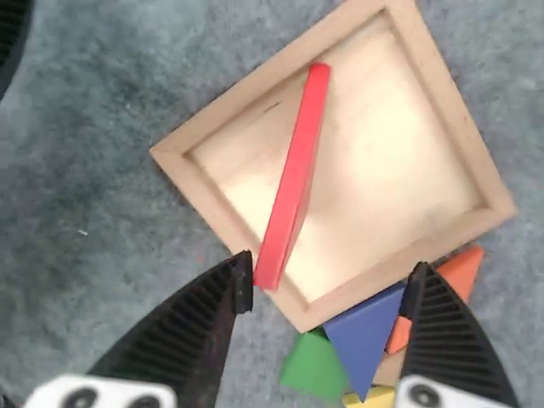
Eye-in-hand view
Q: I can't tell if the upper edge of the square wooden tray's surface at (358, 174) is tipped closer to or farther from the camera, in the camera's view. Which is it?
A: Closer to the camera
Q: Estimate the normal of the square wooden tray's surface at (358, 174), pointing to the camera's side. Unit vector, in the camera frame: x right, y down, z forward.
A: [0.01, 0.33, -0.95]
